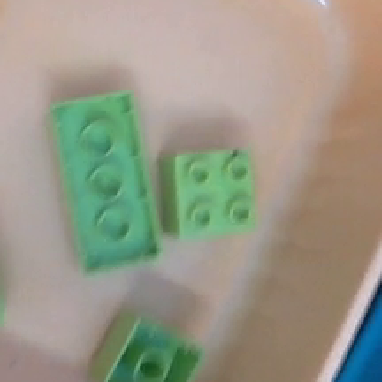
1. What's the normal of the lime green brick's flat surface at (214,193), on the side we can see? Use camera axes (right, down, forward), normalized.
x=0.36, y=0.00, z=-0.93
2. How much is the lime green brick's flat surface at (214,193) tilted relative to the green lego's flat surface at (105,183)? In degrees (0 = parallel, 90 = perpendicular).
4°
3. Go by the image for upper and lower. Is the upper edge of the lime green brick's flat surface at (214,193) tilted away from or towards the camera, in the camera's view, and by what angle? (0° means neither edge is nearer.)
towards by 1°
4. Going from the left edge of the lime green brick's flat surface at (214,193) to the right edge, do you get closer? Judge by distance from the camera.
no
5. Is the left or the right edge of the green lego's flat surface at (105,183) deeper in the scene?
right
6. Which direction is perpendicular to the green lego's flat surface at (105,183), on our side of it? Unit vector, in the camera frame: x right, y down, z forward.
x=0.30, y=-0.01, z=-0.95
